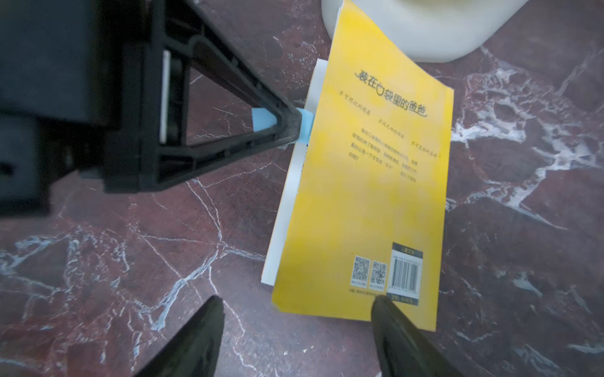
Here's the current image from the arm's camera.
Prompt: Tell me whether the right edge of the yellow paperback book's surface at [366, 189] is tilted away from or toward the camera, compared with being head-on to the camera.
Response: away

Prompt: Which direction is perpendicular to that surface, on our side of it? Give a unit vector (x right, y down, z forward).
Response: x=0.46, y=-0.08, z=-0.88

